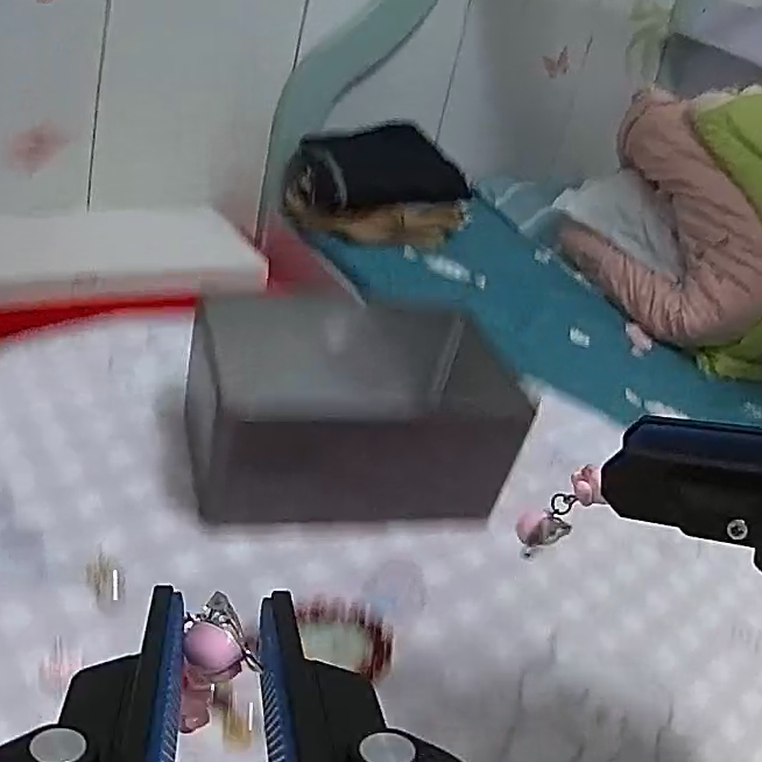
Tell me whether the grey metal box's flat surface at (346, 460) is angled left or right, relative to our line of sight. Right
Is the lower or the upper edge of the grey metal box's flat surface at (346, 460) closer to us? Upper
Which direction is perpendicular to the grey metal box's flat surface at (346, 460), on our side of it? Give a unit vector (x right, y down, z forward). x=0.29, y=0.57, z=-0.77
